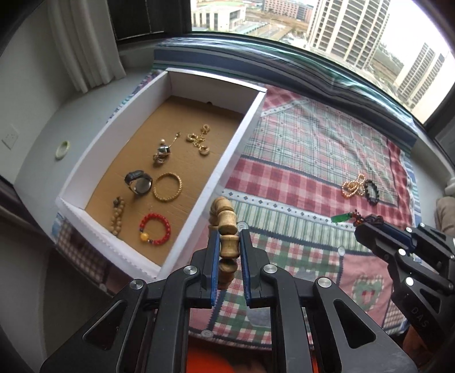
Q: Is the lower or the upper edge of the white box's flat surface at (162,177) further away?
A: Upper.
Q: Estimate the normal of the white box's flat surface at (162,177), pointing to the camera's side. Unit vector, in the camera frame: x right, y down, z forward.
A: (0.05, -0.41, -0.91)
